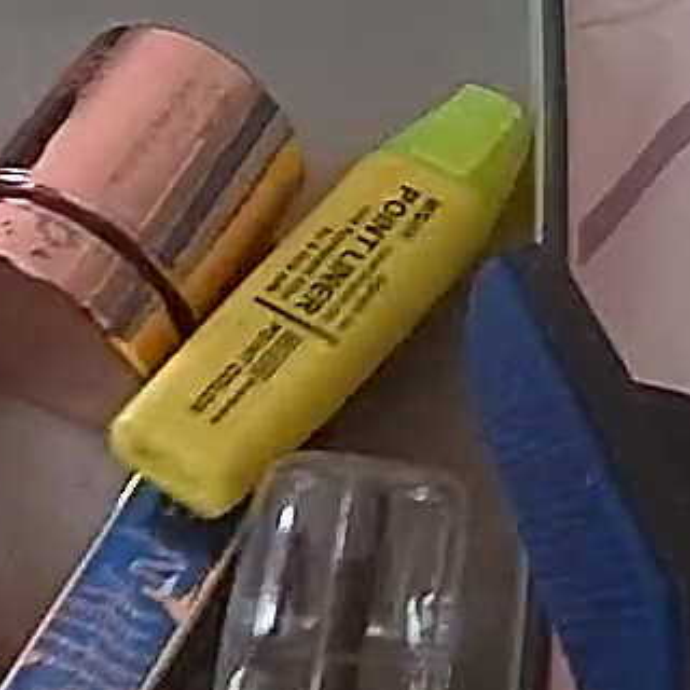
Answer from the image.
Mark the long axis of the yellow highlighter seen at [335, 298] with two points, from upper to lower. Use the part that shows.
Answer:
[513, 99] and [151, 488]
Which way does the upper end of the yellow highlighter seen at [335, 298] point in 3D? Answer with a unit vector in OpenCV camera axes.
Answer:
[0.54, -0.61, 0.57]
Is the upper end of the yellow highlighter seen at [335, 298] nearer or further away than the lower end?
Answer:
Further away
